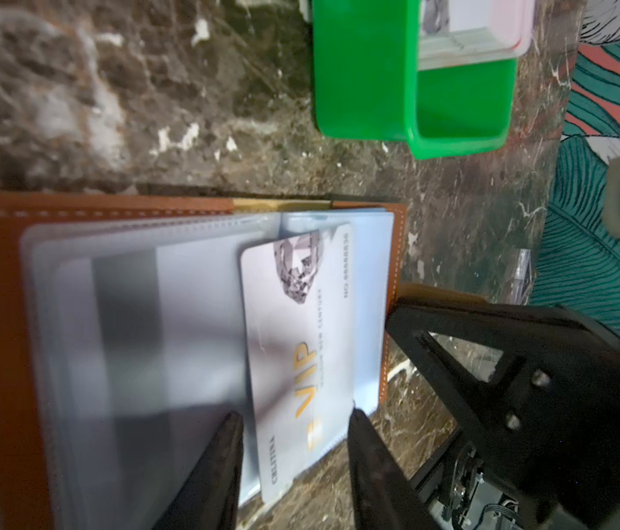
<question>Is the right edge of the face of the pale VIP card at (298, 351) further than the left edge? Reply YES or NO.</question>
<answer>YES</answer>
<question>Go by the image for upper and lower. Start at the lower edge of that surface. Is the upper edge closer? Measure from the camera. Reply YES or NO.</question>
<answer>YES</answer>
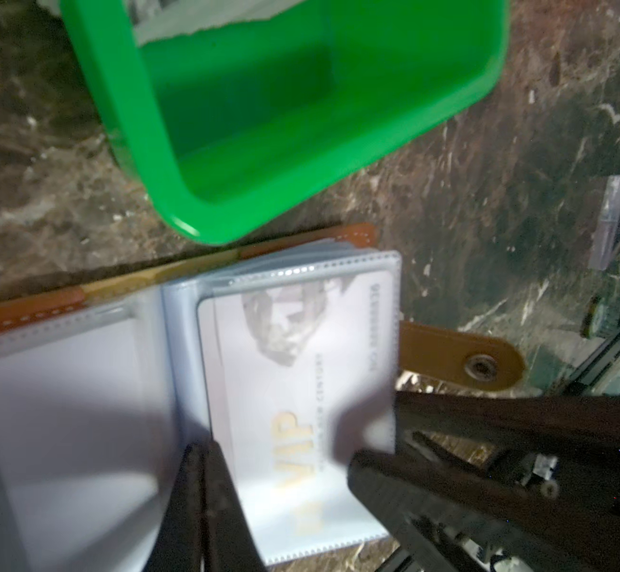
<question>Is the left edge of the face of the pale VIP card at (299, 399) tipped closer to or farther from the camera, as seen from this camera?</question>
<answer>closer to the camera</answer>
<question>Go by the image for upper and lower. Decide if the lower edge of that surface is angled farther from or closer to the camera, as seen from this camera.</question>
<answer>farther from the camera</answer>
